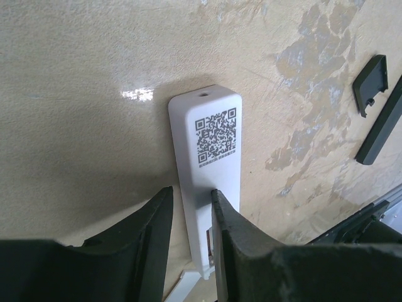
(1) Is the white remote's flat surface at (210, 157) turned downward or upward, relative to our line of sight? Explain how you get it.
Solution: Normal (right, down, forward): (0.55, 0.44, -0.71)
Result: down
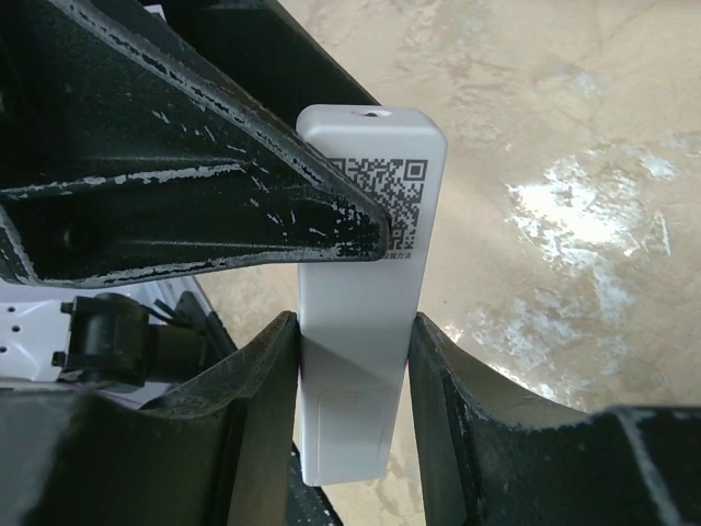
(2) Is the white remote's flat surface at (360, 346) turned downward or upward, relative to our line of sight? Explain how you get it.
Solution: Normal (right, down, forward): (0.06, 0.55, -0.83)
Result: down
